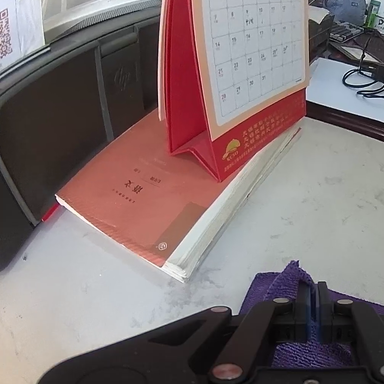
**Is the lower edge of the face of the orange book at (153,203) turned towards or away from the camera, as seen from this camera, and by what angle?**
towards the camera by 44 deg

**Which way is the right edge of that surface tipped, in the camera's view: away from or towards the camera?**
towards the camera

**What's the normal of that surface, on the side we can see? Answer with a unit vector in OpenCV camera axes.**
(-0.12, -0.71, -0.70)

